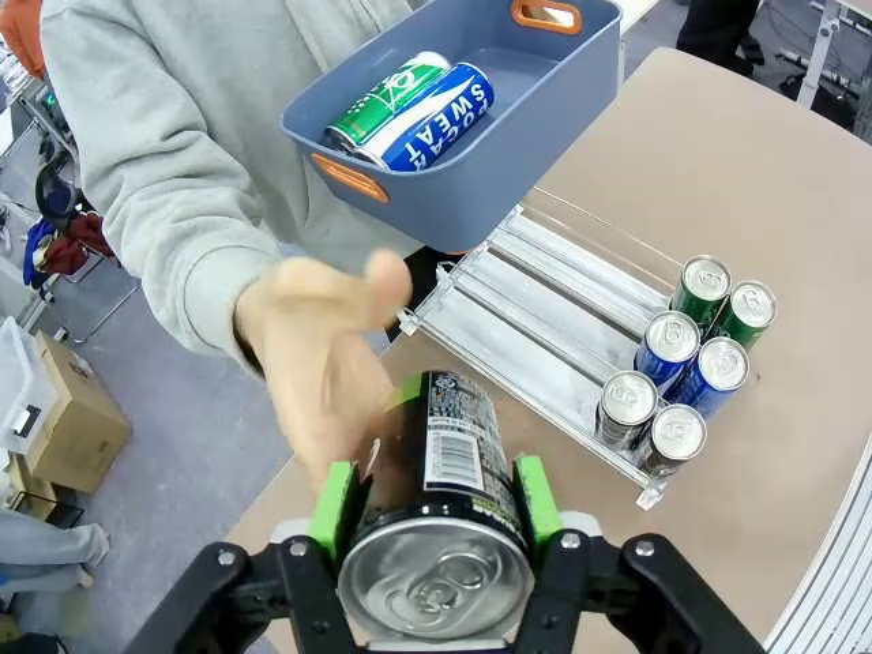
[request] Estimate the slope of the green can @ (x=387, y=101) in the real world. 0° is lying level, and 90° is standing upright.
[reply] 1 deg
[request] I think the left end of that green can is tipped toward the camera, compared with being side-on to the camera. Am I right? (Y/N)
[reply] Y
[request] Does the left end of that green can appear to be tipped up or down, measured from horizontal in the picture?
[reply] down
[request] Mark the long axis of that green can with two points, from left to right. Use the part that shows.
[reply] (x=329, y=146) and (x=446, y=58)
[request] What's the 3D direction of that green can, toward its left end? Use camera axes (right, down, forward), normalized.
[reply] (-0.71, 0.69, -0.14)
